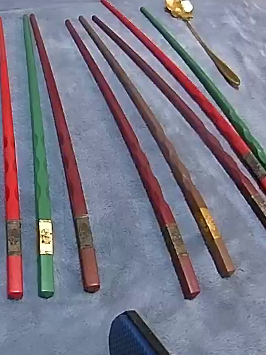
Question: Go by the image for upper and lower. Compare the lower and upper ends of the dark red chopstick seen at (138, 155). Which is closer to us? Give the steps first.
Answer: Ends: upper (65, 20); lower (194, 297)
Axis, lower to upper (right, down, forward): [-0.33, -0.77, 0.55]
Result: The lower end.

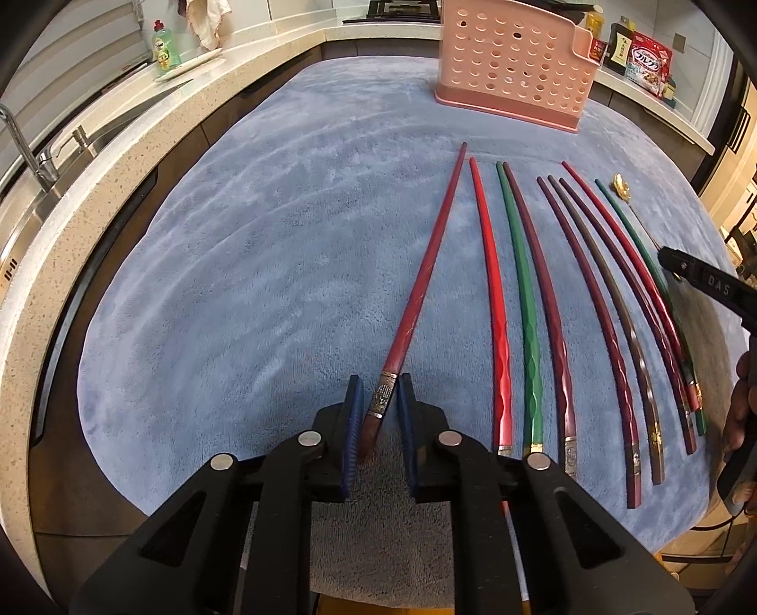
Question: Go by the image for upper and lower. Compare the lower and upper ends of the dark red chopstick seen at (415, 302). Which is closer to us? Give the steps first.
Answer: Ends: upper (464, 142); lower (358, 460)
Axis, lower to upper (right, down, forward): [0.34, -0.84, 0.43]
Result: The lower end.

